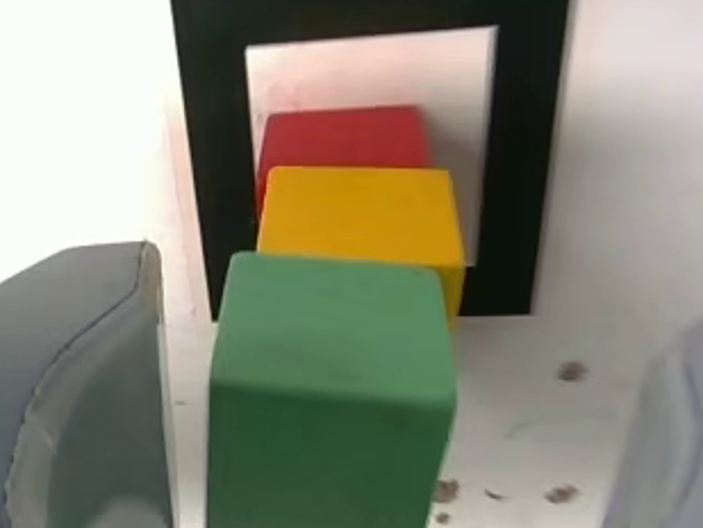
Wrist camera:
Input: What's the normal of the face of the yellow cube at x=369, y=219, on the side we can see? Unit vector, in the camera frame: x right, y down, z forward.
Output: (0.01, -0.84, -0.55)
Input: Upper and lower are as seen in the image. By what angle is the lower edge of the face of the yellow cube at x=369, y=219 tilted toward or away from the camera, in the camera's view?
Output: Toward by 60°.
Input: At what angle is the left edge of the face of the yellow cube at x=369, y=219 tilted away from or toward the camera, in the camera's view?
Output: Toward by 1°.
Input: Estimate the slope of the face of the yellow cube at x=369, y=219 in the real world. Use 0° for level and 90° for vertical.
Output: 90°.
